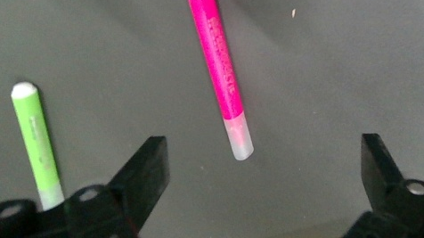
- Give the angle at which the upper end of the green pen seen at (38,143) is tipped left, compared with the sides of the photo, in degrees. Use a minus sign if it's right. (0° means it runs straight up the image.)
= 13
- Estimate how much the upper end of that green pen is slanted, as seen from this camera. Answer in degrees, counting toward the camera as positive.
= 35
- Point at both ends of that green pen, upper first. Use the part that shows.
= (24,81) and (53,206)
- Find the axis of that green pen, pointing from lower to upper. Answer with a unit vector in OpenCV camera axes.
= (-0.03, -0.81, -0.59)
